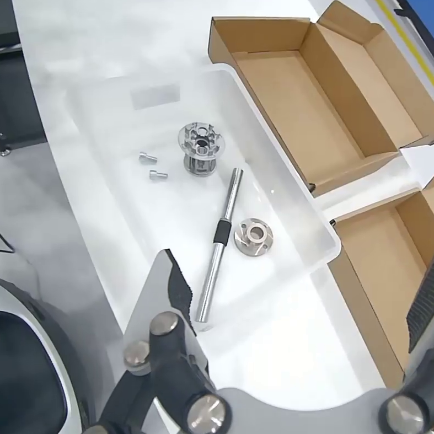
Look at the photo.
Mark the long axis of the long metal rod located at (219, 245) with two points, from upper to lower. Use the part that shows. (239, 168) and (199, 329)
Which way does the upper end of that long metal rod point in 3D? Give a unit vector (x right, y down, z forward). [0.23, -0.91, 0.34]
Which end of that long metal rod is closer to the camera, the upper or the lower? lower
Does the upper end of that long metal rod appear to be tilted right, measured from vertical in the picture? yep
